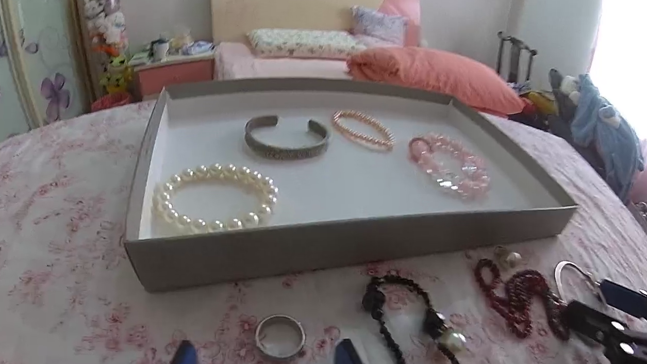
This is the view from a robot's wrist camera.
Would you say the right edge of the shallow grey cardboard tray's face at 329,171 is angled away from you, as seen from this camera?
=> Yep.
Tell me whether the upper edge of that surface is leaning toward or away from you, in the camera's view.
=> Away.
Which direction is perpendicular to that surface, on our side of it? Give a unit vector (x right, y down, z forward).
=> (0.15, -0.80, -0.58)
